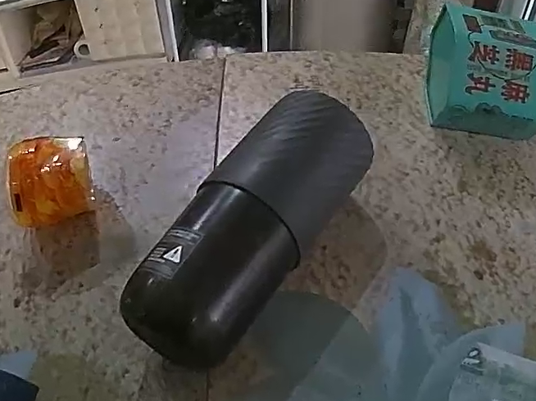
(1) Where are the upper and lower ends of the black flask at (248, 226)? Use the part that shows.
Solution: (342, 104) and (159, 354)
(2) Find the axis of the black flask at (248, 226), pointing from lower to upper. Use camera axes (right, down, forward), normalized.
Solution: [0.52, -0.71, 0.48]
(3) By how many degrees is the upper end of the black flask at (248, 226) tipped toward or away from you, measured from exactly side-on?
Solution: 28 degrees away
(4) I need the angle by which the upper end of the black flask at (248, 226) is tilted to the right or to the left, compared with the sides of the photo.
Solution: 36 degrees right
